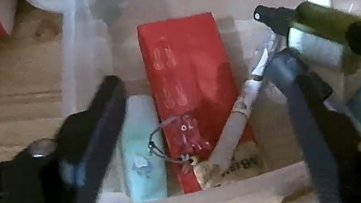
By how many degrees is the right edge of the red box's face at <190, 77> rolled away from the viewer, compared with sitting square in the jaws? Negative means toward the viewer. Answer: 8
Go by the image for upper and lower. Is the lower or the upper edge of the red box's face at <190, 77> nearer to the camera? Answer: Lower
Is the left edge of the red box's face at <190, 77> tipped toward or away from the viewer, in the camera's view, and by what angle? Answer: Toward by 6 degrees
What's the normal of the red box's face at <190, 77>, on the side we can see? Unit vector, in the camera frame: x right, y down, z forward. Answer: (0.07, -0.28, -0.96)
